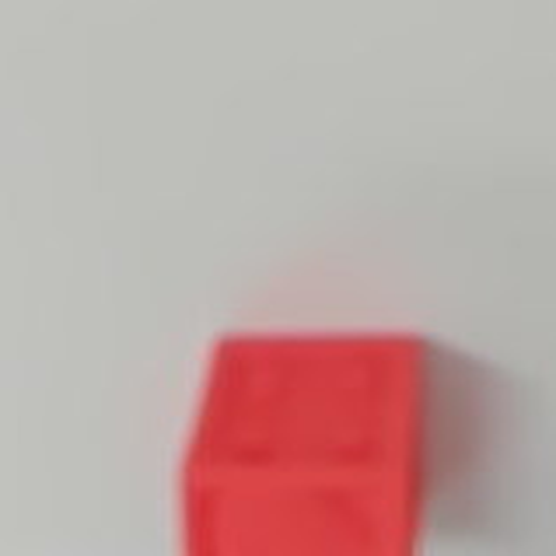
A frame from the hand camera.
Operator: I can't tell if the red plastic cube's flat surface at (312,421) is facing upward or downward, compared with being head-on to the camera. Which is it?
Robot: Up
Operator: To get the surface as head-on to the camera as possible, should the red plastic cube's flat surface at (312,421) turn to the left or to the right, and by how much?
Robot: Turn it right by 4 degrees
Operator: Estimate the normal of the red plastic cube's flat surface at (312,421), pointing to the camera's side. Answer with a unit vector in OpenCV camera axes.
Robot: [-0.05, -0.83, -0.55]
